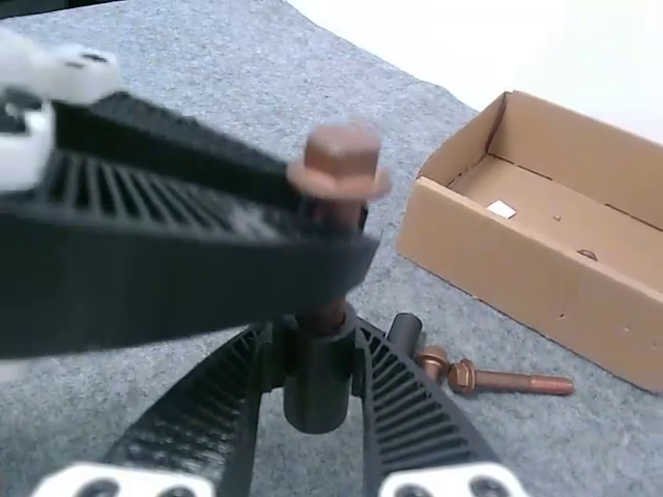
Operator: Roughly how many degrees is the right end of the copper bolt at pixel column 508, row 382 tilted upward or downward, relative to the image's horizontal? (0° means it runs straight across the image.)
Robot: 5 degrees downward
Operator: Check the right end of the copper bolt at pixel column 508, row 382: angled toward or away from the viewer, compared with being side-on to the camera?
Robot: away from the viewer
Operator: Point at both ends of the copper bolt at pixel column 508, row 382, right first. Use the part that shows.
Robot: column 574, row 388 and column 448, row 376
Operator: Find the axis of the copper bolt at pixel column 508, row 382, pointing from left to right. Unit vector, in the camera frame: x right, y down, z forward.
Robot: x=0.97, y=0.14, z=0.19
